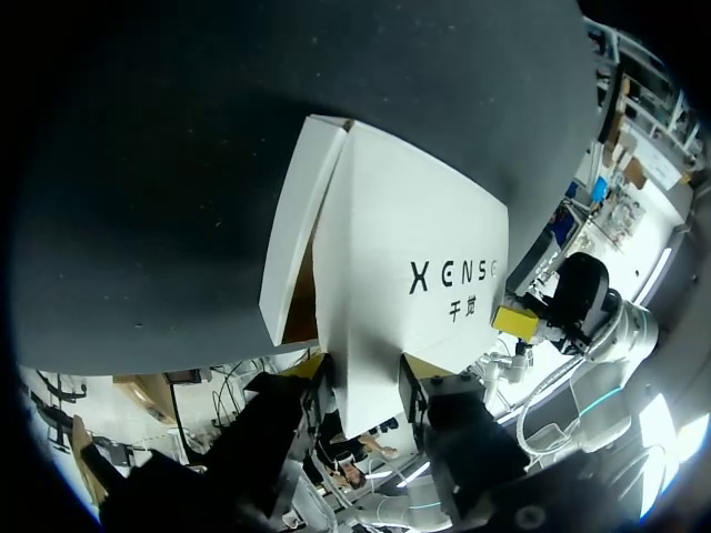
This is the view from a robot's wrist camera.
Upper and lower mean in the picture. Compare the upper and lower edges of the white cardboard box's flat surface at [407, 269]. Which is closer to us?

upper

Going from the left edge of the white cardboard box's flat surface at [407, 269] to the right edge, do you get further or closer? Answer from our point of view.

further

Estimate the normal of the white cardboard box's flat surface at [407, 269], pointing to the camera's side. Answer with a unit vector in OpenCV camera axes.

x=0.59, y=0.18, z=-0.78

